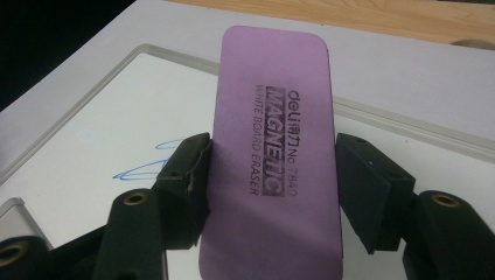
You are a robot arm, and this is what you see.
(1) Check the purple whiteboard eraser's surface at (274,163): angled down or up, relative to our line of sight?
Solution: up
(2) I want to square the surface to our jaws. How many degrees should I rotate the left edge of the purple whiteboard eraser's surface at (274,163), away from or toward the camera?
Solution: 0 degrees
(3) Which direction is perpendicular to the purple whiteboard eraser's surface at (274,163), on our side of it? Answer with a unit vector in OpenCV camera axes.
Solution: x=0.01, y=-0.30, z=-0.95
